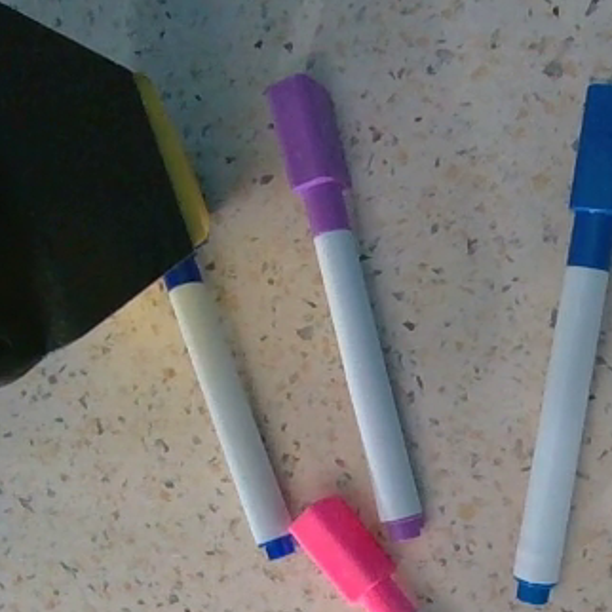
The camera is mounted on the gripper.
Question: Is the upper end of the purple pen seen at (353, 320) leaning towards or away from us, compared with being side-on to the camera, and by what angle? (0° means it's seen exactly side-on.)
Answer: Away by 6°

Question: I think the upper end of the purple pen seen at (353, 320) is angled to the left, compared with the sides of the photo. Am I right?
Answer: Yes

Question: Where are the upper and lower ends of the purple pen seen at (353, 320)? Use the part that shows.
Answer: (293, 75) and (408, 539)

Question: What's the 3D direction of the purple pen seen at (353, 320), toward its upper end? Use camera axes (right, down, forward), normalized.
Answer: [-0.23, -0.97, 0.13]

